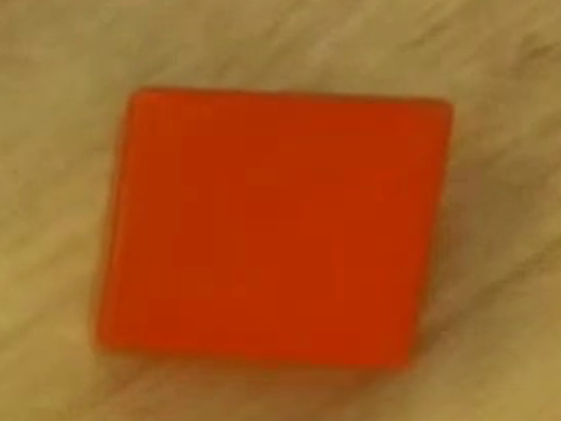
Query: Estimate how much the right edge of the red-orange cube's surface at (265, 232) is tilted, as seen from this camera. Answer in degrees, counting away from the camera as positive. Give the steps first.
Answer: Normal (right, down, forward): [0.11, -0.07, -0.99]
Result: 6
